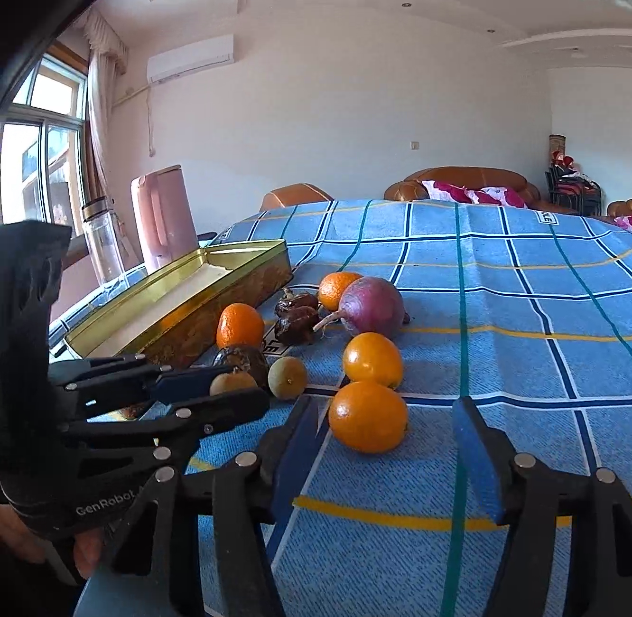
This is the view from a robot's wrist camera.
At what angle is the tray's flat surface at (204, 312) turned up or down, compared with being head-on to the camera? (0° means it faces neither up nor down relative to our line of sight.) 4 degrees down
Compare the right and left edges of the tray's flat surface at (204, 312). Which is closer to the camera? left
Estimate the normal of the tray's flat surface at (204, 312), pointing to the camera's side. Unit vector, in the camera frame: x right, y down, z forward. (0.87, 0.06, -0.49)
